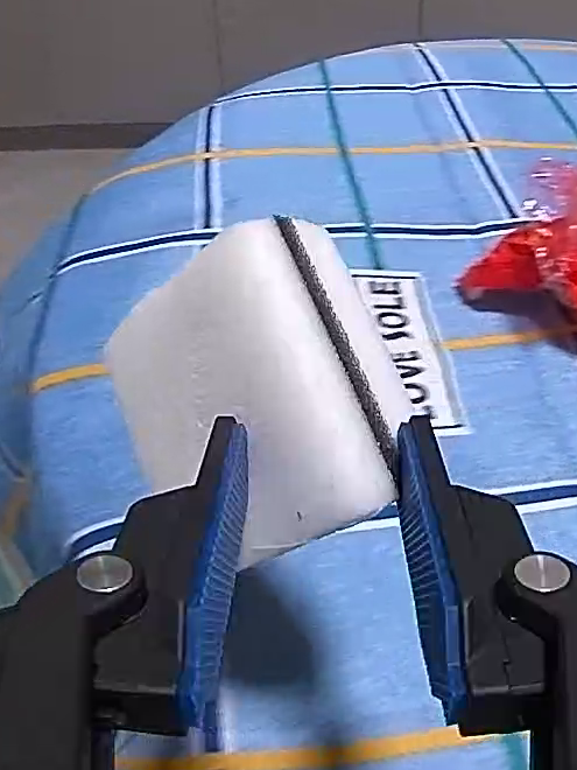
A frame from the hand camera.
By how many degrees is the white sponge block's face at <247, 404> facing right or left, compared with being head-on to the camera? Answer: 42° left.
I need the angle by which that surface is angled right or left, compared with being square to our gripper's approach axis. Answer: 39° left.
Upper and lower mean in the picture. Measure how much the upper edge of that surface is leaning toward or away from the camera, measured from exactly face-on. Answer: 6° toward.
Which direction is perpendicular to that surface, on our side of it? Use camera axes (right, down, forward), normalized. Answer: x=-0.63, y=0.06, z=-0.78
